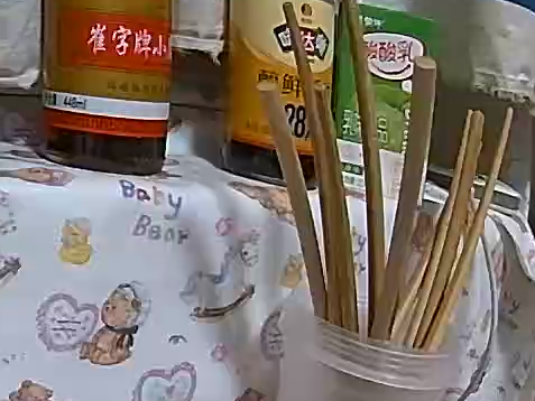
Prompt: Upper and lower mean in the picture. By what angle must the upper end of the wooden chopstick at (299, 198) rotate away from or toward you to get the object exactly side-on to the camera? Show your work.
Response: Ends: upper (265, 80); lower (322, 319)
Axis, lower to upper (right, down, forward): (-0.23, -0.83, -0.50)
Result: turn it 32 degrees away from me

